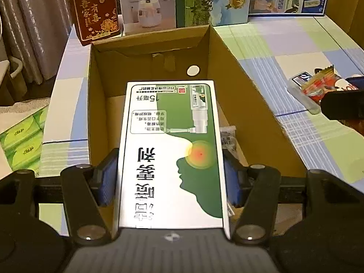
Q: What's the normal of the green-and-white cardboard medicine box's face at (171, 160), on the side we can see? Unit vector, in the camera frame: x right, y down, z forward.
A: [0.01, -0.53, -0.85]
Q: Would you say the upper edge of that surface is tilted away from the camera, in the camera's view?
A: Yes.
